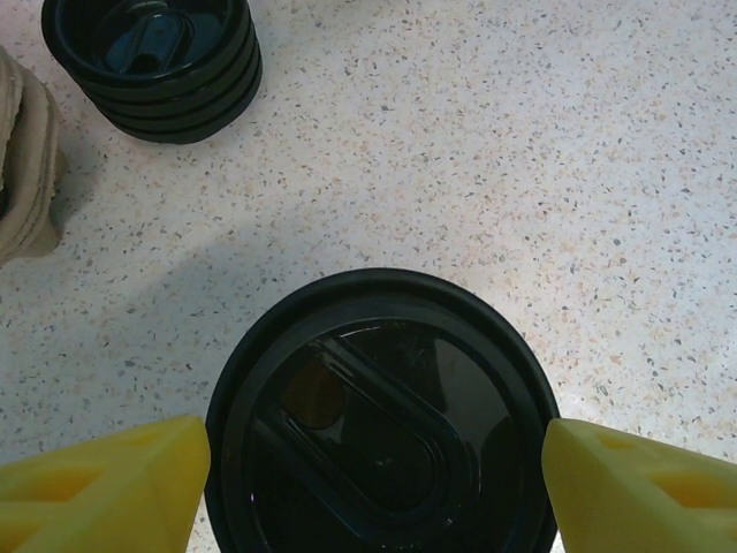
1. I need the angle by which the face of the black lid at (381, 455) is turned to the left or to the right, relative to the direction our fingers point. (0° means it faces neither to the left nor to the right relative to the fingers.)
0 degrees.
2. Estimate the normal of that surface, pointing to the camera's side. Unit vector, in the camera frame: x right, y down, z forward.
[-0.02, -0.23, -0.97]
